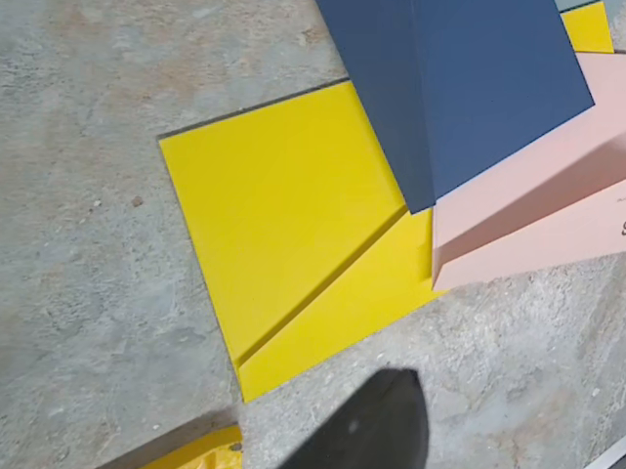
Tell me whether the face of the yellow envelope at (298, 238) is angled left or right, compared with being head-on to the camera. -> right
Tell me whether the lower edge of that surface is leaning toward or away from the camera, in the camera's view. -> away
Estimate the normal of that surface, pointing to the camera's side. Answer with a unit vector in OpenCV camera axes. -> x=0.22, y=0.18, z=-0.96
